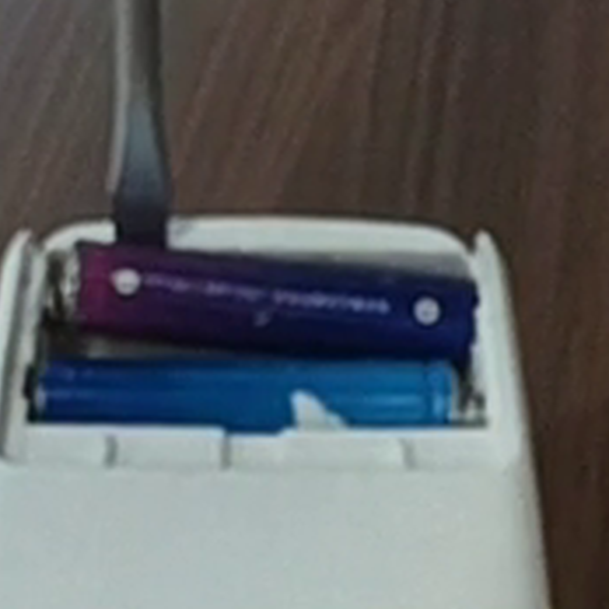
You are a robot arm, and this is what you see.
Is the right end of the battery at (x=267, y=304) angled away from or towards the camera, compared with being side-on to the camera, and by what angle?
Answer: 3 deg away
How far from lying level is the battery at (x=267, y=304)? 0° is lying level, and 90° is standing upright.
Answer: 49 deg
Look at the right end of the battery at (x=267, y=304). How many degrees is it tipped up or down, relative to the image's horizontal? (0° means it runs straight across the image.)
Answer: 6 deg down
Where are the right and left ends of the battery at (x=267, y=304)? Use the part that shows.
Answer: (x=474, y=325) and (x=59, y=284)
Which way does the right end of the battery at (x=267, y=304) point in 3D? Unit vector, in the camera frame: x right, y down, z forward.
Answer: x=0.99, y=0.10, z=0.08
